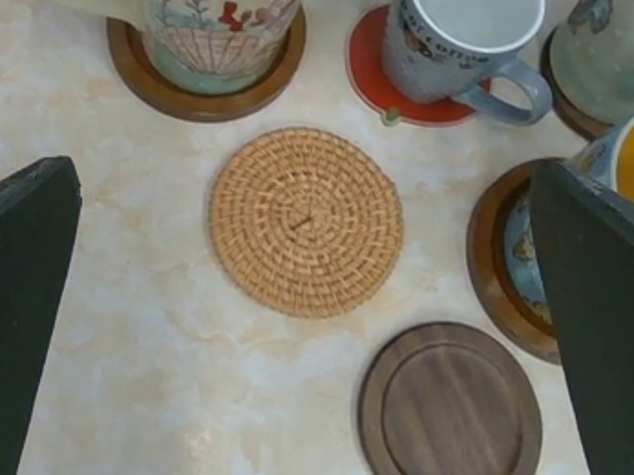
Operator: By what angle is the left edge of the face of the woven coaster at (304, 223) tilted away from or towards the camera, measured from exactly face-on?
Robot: 11° towards.
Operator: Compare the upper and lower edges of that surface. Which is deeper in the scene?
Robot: Upper.
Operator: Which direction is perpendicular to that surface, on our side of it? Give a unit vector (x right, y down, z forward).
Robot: x=0.20, y=-0.25, z=-0.95
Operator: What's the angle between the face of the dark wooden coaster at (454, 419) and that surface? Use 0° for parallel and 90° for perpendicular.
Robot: 0°.
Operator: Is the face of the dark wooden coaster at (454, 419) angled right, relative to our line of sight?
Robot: Yes.
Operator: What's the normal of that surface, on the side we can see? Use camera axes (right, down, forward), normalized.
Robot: x=0.20, y=-0.25, z=-0.95
